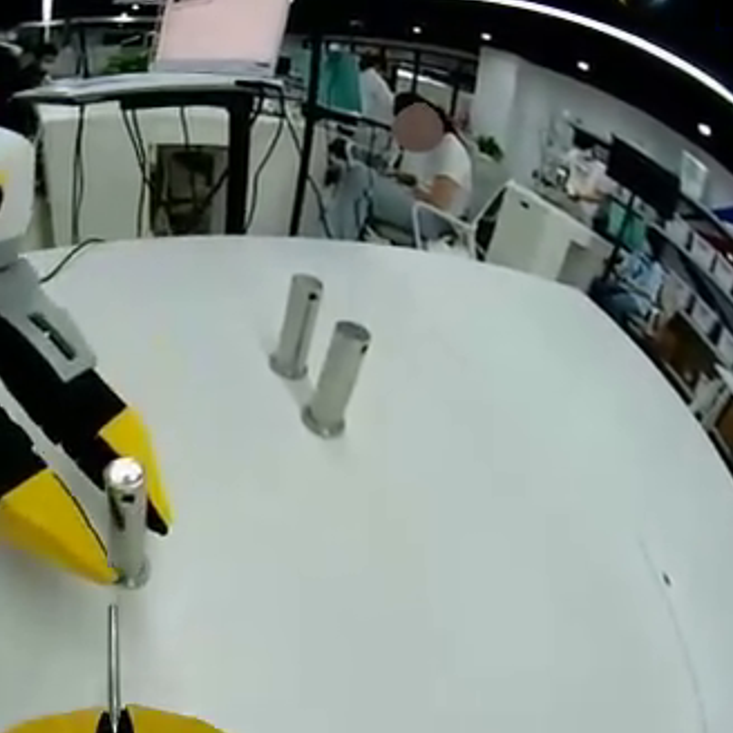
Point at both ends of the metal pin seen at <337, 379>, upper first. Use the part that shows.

<355, 324> and <317, 434>

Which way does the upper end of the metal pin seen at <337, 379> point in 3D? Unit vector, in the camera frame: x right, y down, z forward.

[0.33, -0.81, -0.48]

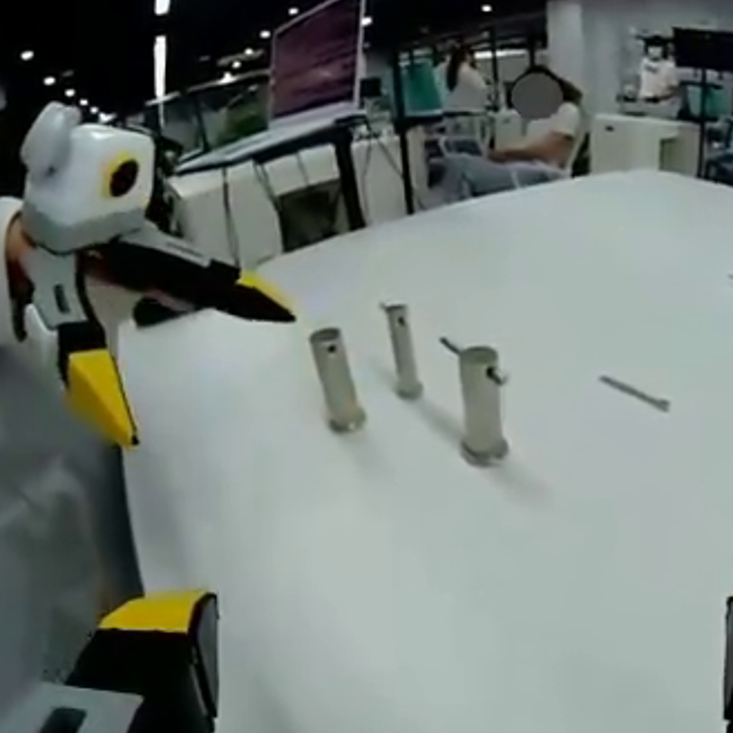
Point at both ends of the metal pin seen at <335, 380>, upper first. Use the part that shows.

<323, 328> and <348, 431>

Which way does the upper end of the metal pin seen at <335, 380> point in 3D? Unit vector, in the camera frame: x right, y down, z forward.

[-0.16, -0.84, -0.51]

